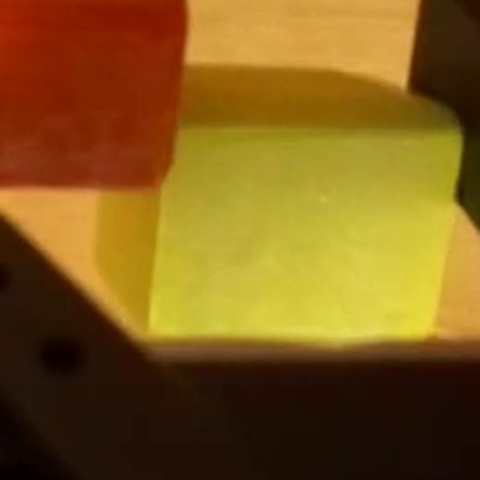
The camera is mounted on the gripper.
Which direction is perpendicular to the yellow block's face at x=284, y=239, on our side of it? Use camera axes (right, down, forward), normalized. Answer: (0.18, 0.56, -0.81)
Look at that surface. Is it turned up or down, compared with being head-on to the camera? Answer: Down
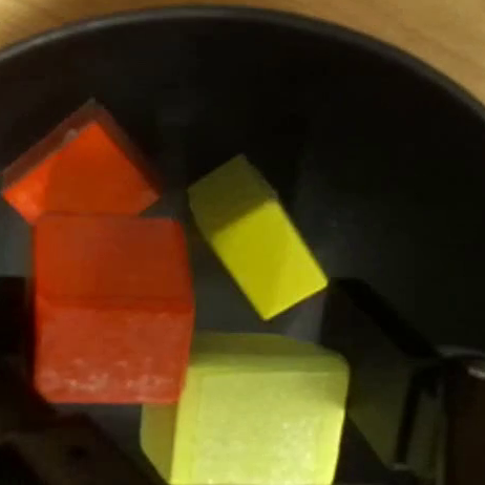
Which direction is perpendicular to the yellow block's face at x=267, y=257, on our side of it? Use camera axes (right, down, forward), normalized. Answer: (0.01, 0.36, -0.93)
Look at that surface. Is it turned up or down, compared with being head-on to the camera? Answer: Down
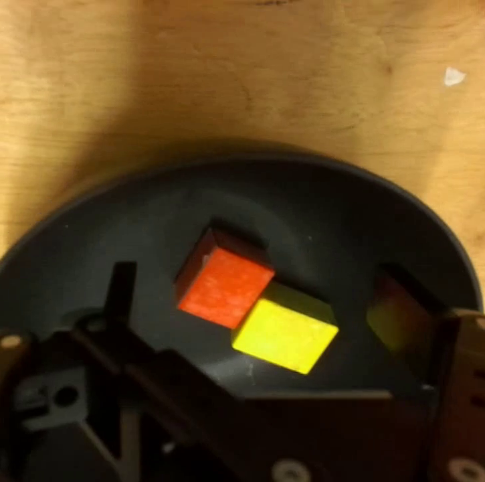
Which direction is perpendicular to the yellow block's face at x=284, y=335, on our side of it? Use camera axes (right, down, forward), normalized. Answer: (0.11, 0.46, -0.88)
